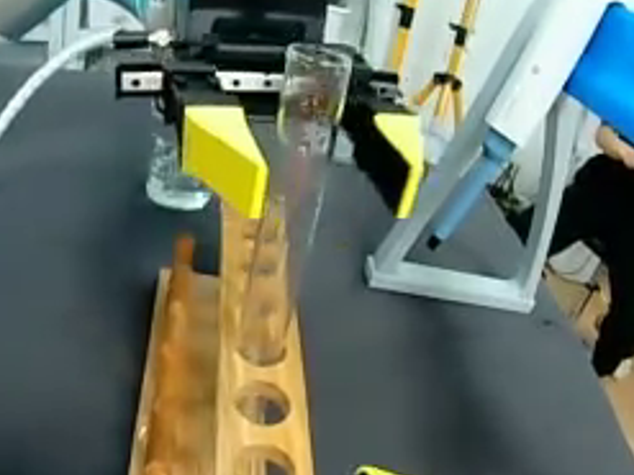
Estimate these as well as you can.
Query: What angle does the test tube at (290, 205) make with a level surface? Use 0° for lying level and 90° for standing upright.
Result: 86 degrees
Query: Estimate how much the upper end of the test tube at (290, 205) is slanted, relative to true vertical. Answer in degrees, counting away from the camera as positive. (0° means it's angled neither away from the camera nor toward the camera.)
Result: 4
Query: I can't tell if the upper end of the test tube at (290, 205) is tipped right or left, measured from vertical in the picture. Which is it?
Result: Right
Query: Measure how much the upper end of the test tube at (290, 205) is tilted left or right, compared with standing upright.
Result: 1 degree left
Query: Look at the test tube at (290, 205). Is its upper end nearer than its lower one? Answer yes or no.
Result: Yes
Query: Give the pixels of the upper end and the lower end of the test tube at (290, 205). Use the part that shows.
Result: (322, 45) and (251, 363)
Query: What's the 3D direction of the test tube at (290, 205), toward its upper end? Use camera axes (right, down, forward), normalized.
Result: (0.24, -0.86, -0.44)
